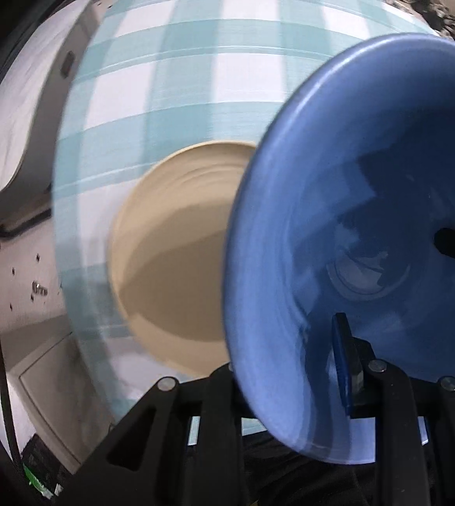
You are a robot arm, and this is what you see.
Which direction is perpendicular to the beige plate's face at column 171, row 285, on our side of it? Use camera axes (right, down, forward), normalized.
x=0.08, y=0.12, z=-0.99
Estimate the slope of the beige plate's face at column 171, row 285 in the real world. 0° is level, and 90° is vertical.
5 degrees.
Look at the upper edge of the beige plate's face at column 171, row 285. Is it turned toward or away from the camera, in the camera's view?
Toward the camera.
